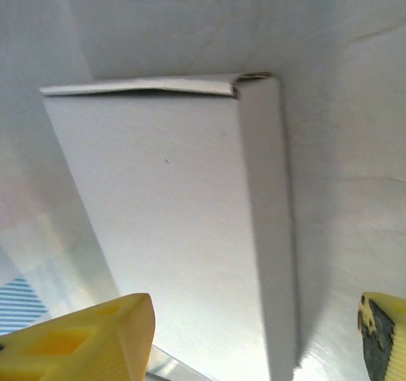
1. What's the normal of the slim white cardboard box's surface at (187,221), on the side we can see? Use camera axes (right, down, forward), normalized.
[-0.62, 0.44, -0.65]
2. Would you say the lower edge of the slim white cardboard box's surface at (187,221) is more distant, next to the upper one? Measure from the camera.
yep
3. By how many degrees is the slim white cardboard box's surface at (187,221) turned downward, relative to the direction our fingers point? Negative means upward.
4
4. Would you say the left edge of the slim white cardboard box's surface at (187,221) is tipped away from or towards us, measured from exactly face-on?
away
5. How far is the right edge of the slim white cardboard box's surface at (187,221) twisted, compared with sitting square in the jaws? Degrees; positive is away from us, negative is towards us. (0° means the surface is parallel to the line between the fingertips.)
-31
